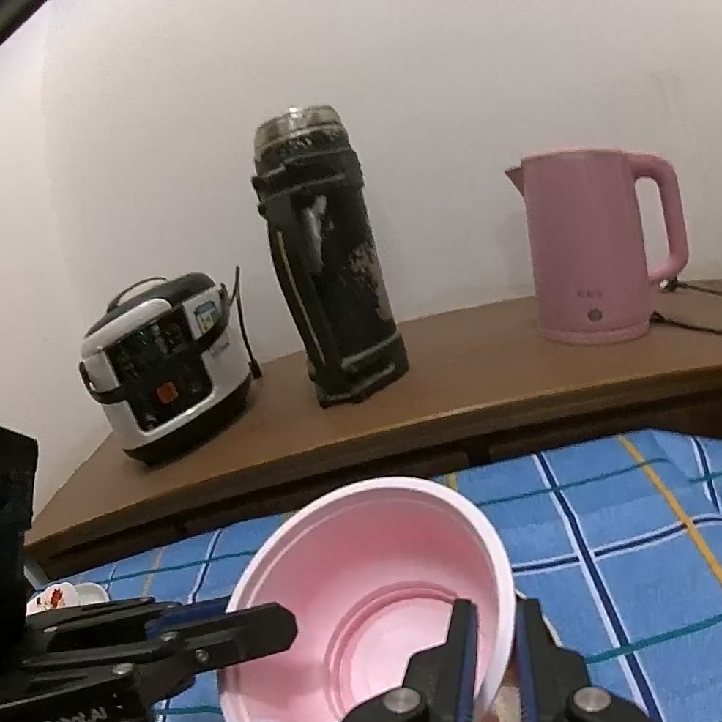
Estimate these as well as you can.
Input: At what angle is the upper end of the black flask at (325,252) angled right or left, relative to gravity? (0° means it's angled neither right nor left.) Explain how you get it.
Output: Ends: upper (292,108); lower (368,397)
Axis, lower to upper (right, down, forward): (-0.29, -0.92, -0.25)
Up: (-0.29, -0.91, -0.29)
Result: 0°.
